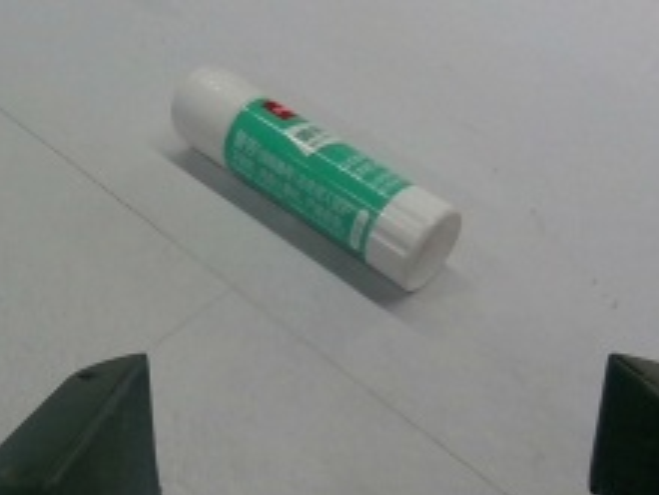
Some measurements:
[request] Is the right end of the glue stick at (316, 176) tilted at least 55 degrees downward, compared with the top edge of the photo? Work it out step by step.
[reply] Ends: right (447, 256); left (177, 91)
Result: No
